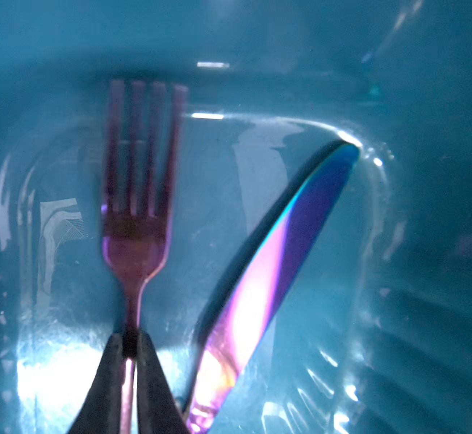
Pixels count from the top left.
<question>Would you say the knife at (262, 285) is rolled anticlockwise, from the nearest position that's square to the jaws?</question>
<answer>no</answer>
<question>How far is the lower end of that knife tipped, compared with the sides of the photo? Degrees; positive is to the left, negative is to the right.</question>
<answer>28</answer>
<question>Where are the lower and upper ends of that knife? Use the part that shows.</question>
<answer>(186, 427) and (339, 140)</answer>
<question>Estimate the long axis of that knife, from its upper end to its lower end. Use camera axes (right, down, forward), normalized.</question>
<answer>[-0.43, 0.90, 0.03]</answer>
